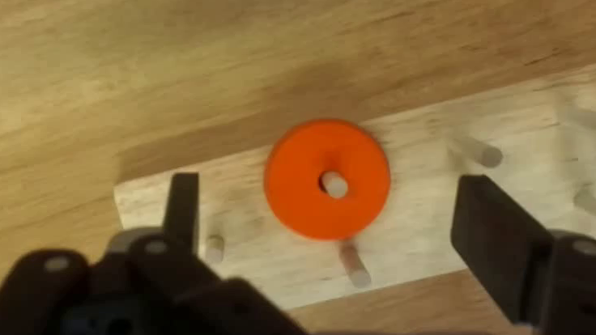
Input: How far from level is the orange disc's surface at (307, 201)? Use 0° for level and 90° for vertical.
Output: 1 deg.
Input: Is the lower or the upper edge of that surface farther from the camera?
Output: The lower edge.
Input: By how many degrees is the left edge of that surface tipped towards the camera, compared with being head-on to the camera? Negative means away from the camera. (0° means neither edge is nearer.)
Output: 6
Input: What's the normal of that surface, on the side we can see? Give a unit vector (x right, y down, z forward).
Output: x=0.09, y=0.19, z=-0.98
